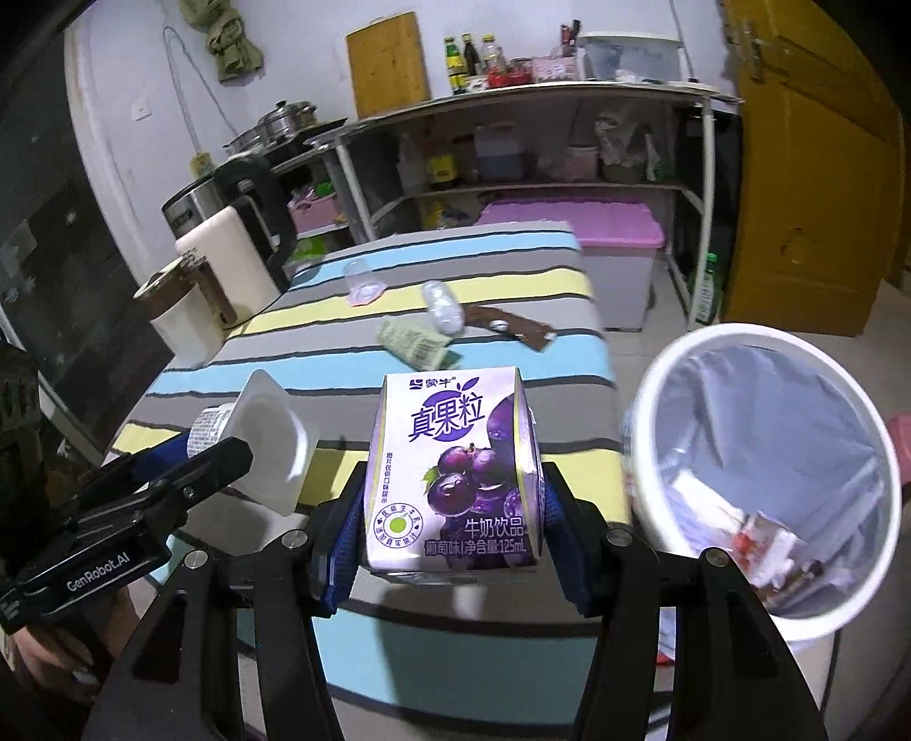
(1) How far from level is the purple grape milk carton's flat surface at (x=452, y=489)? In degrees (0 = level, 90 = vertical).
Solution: 11°
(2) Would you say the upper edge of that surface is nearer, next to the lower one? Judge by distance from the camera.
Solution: no
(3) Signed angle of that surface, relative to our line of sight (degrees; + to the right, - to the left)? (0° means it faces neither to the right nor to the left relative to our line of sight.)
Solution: -6
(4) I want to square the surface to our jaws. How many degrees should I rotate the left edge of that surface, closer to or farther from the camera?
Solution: turn it 6° closer to the camera
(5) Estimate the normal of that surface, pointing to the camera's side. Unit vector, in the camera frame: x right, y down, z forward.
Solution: [-0.09, -0.62, -0.78]
